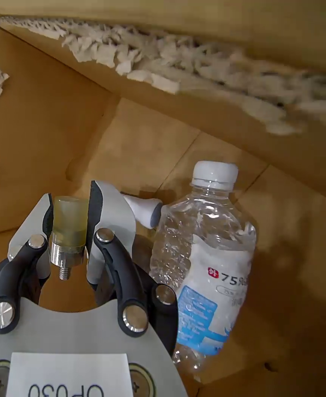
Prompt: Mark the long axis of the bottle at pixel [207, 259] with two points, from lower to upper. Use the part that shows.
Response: [195, 375] and [209, 160]

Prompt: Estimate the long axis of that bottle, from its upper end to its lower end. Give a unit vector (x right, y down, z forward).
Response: [-0.06, 0.99, -0.14]

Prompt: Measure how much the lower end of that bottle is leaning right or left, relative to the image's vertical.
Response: 4° left.

